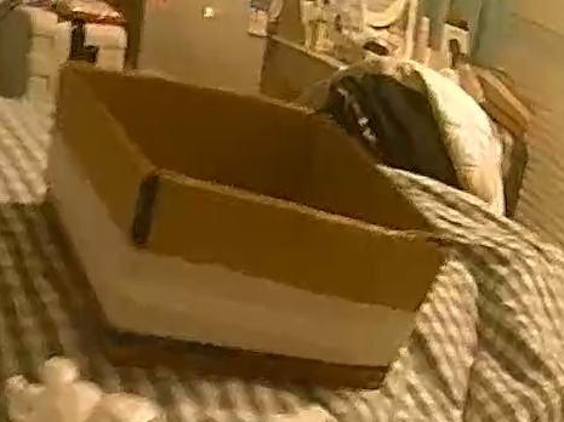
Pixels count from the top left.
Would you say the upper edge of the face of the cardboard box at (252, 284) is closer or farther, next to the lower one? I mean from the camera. closer
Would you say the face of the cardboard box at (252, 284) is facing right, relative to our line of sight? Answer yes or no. yes
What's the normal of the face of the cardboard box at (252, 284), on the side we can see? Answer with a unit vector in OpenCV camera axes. x=0.43, y=0.46, z=-0.78
